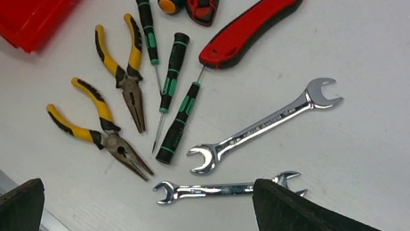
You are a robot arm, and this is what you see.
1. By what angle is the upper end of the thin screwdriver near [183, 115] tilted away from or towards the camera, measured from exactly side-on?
21° away
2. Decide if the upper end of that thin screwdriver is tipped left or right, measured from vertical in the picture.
right
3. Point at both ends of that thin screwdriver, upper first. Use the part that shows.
[204, 67] and [162, 163]
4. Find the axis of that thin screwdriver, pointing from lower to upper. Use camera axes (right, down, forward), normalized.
x=0.35, y=-0.85, z=0.38
